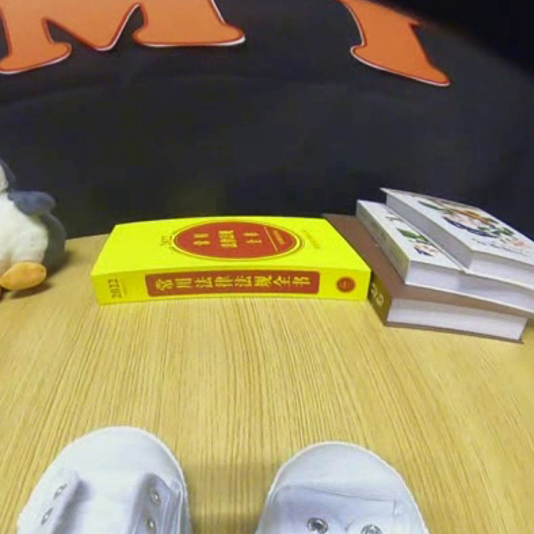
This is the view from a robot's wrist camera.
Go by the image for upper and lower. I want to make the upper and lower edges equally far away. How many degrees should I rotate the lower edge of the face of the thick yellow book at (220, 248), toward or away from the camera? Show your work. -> Normal (right, down, forward): x=0.02, y=-0.90, z=-0.43
Result: turn it 67 degrees away from the camera
